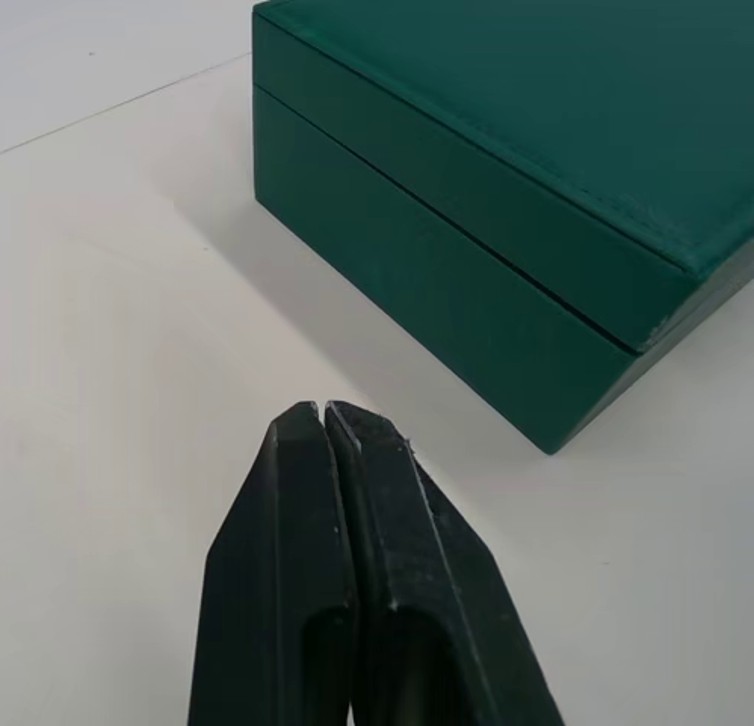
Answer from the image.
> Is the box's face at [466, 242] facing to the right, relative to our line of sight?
no
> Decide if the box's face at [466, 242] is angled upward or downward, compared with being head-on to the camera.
downward
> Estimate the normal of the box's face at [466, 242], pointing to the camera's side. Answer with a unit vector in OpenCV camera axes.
(-0.72, 0.46, -0.53)
